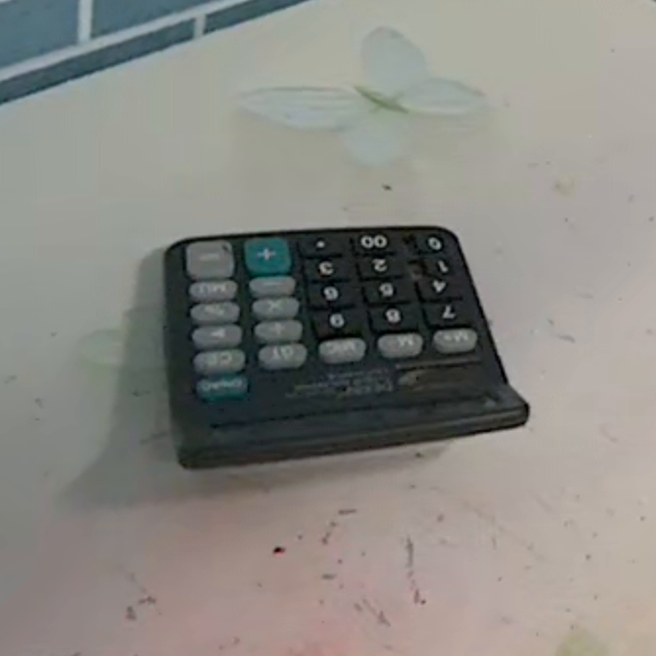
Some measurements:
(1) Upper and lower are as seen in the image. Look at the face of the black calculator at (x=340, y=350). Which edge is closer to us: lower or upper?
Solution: the lower edge
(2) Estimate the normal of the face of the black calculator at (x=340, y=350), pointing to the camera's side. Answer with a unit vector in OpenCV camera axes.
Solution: [0.07, -0.80, -0.60]
